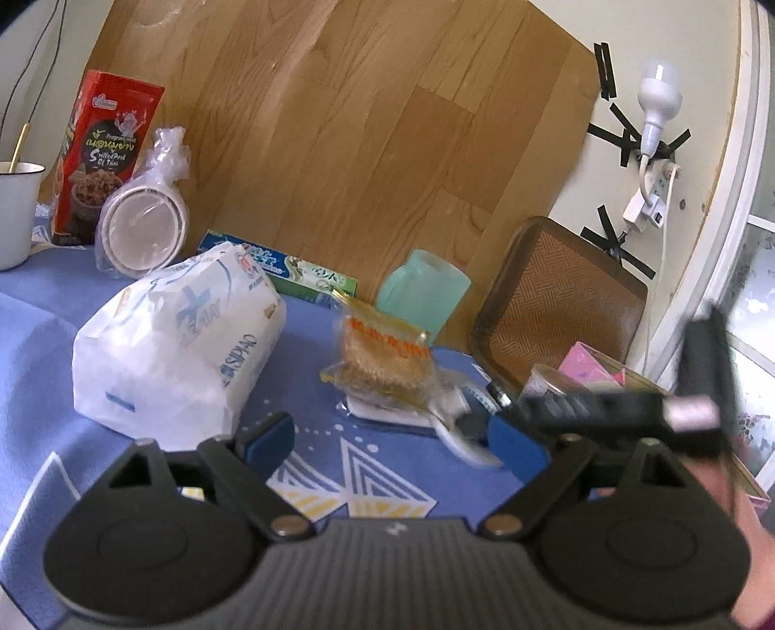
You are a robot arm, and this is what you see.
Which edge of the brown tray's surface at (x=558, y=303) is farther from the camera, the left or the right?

The right edge.

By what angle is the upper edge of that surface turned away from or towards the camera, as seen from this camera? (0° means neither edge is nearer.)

17° towards the camera.

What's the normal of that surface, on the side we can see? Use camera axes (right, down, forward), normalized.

x=0.18, y=0.26, z=-0.95

